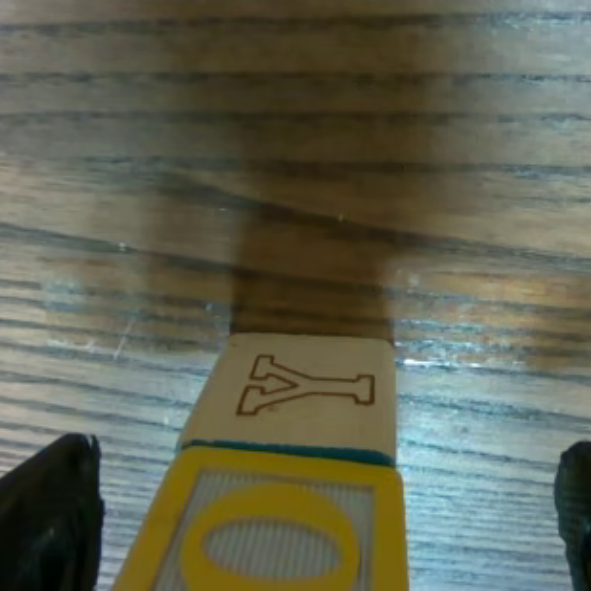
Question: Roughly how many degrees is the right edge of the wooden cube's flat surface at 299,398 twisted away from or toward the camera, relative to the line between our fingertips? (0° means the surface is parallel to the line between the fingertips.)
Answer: Away from the camera by 1 degree

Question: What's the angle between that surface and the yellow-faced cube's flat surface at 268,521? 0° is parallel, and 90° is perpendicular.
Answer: 4 degrees

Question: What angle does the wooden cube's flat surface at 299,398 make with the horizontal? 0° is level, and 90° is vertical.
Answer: 90 degrees

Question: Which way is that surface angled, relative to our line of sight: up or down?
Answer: Up

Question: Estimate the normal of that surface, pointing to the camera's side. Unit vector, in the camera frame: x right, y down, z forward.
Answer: [-0.01, -0.91, -0.42]

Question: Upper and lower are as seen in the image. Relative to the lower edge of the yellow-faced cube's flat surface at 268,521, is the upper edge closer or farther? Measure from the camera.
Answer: Farther

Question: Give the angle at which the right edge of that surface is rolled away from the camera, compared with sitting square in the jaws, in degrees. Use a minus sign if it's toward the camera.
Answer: 2

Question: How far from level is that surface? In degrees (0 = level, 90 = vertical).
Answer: 87 degrees

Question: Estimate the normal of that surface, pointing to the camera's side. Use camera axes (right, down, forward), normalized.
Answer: [0.01, -0.88, -0.47]

